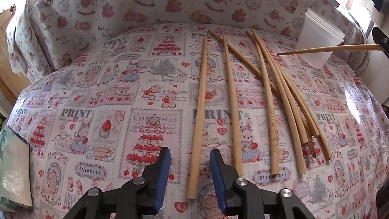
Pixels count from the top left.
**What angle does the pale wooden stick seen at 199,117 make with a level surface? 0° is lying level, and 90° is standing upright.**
0°.

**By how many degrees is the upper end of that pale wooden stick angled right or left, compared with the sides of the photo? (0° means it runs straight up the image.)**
Right by 5°.

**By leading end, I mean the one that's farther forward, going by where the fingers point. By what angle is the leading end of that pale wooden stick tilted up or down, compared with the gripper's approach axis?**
Up by 42°.

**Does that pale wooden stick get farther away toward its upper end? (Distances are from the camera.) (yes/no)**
Yes.

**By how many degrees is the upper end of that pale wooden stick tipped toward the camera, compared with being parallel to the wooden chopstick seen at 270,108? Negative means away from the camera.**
-3

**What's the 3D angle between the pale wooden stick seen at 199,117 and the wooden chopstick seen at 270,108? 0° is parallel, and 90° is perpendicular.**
4°.

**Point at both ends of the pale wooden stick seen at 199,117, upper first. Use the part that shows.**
206,36 and 191,199

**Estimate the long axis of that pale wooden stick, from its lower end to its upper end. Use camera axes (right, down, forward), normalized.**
(0.09, -0.82, 0.57)

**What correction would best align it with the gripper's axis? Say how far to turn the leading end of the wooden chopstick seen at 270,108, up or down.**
Turn it down by 44°.

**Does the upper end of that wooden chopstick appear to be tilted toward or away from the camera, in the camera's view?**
Away.

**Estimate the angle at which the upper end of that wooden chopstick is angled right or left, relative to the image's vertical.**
Left by 7°.

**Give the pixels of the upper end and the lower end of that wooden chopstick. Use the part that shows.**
256,43 and 274,175

